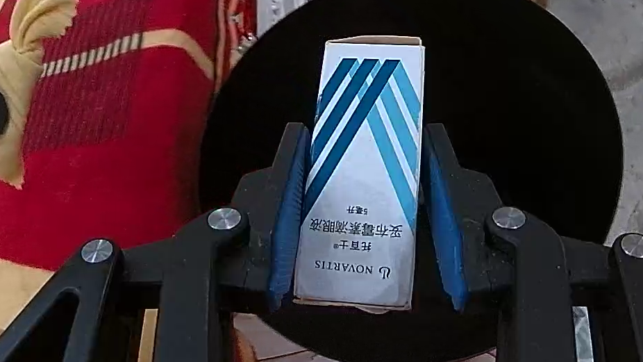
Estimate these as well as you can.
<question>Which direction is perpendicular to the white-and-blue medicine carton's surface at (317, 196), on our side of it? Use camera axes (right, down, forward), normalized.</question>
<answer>x=-0.19, y=-0.15, z=-0.97</answer>
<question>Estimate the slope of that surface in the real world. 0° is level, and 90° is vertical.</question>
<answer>9°</answer>
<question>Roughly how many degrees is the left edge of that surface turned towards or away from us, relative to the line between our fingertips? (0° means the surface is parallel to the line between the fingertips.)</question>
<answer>away by 7°</answer>
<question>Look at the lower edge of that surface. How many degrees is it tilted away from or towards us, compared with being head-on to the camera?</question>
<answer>towards by 7°</answer>
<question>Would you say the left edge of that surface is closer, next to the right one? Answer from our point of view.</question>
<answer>no</answer>
